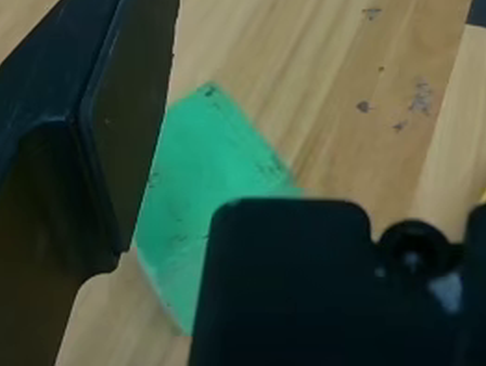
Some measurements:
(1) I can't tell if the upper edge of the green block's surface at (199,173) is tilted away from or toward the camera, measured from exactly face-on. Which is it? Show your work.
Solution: Normal (right, down, forward): (-0.14, -0.49, -0.86)
Result: Away from the camera.
